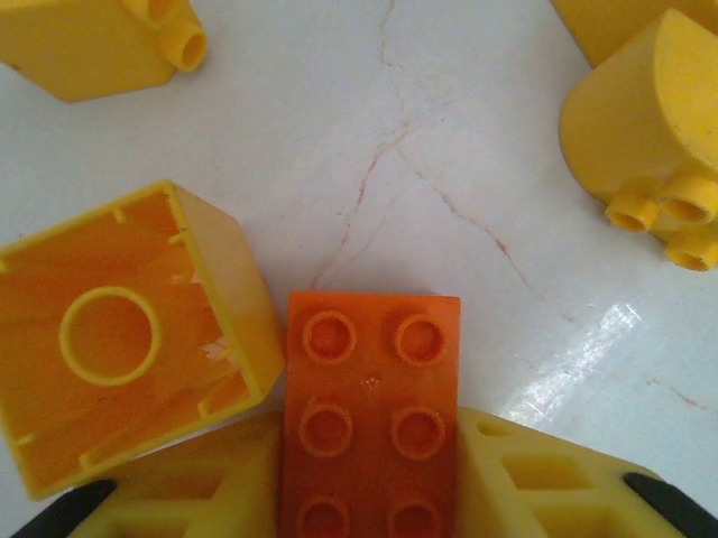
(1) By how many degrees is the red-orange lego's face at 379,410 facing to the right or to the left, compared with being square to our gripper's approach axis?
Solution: 3 degrees to the right
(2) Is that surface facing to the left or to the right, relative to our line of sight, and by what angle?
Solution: 4 degrees to the right
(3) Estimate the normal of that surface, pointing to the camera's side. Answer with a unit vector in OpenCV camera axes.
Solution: (0.02, -0.07, -1.00)
